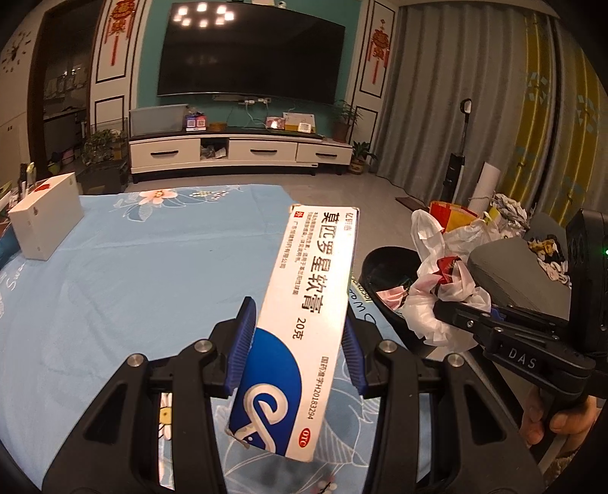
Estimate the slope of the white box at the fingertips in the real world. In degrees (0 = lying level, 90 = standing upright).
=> 22 deg
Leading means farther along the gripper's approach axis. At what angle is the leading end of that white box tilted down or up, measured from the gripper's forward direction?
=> 40 deg up
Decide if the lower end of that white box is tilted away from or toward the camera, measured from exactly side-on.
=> toward
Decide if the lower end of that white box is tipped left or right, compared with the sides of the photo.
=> left
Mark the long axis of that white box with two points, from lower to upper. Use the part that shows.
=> (267,454) and (325,202)
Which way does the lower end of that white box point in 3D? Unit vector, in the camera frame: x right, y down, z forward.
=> [-0.19, 0.81, -0.55]
